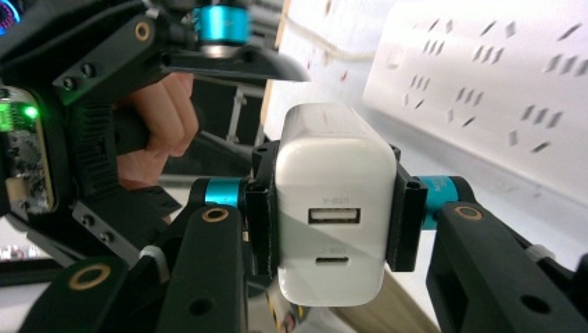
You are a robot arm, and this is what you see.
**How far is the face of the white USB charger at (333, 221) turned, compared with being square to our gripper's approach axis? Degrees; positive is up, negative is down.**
-2

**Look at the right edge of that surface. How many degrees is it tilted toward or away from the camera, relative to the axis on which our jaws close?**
1° toward the camera

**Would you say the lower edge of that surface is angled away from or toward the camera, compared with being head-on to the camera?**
away from the camera

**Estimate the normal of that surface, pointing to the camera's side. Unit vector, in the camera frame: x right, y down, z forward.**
[-0.02, 0.34, -0.94]

